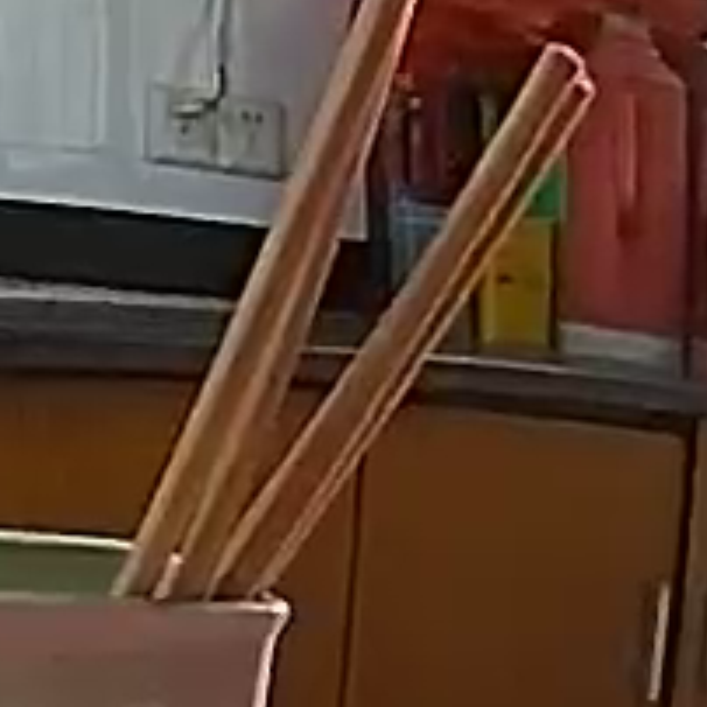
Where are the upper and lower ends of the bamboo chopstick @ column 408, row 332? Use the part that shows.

column 580, row 56 and column 224, row 606

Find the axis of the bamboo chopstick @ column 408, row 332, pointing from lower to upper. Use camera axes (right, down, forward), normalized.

x=0.57, y=-0.82, z=0.03

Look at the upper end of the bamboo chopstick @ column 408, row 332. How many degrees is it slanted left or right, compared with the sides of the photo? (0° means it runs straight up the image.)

Right by 33 degrees

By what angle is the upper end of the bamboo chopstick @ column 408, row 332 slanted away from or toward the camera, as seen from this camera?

Away by 3 degrees

